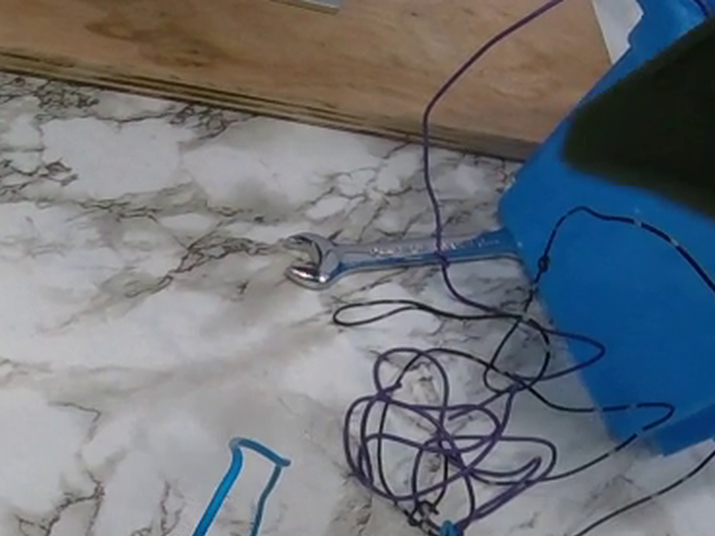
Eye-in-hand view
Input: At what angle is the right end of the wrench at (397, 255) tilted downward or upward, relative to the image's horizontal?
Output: upward by 4 degrees
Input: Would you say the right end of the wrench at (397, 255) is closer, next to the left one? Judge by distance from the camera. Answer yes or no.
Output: no
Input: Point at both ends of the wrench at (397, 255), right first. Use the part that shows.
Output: (516, 246) and (285, 263)
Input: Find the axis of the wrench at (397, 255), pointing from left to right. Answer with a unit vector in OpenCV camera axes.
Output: x=0.84, y=-0.05, z=0.54
